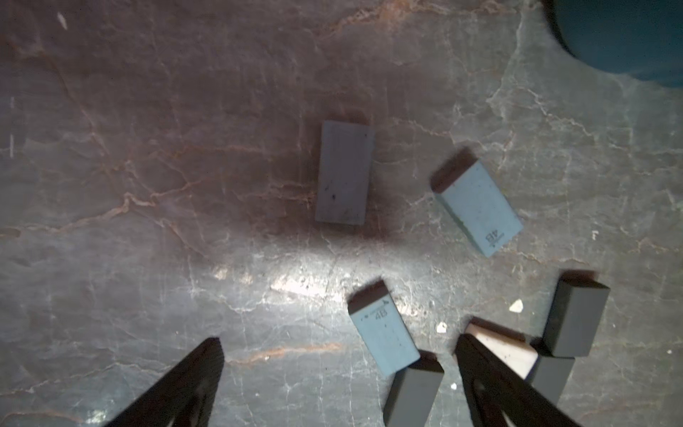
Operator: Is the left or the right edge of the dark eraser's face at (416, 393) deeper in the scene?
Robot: Right
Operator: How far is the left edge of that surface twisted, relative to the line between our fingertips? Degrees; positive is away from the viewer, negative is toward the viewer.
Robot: -4
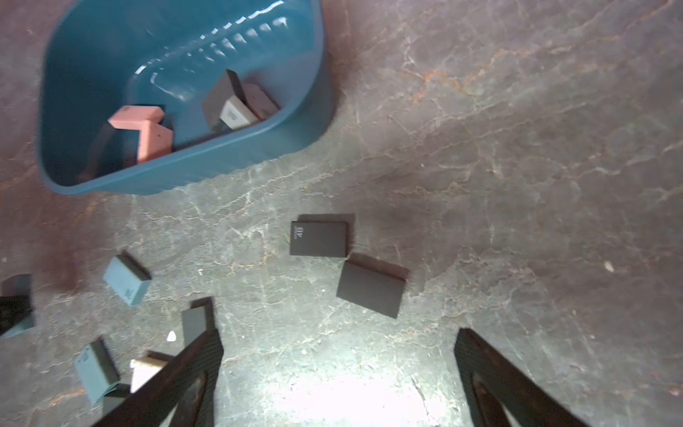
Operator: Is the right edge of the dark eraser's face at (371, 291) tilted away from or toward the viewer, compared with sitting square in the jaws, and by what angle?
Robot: Toward by 15 degrees
